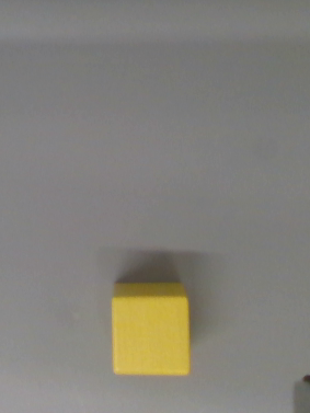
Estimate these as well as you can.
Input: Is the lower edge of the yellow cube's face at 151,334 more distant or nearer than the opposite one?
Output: More distant
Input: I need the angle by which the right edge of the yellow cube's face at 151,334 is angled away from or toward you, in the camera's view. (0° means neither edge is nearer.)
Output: Away by 3°
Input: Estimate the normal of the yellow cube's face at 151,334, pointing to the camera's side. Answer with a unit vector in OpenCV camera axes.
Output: (0.06, 0.07, -1.00)
